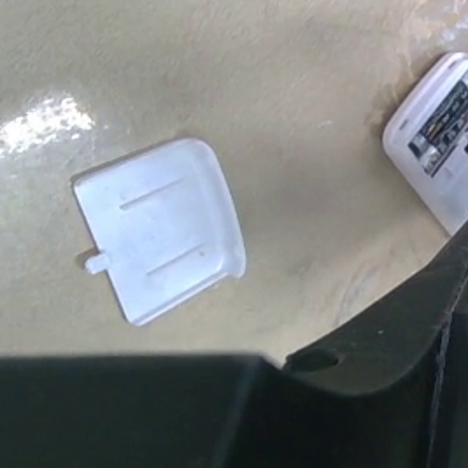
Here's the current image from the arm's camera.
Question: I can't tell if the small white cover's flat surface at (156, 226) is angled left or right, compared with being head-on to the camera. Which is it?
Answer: Right

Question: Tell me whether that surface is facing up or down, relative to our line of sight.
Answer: Down

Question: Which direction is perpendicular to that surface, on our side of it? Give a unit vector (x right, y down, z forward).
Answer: [0.45, 0.32, -0.83]

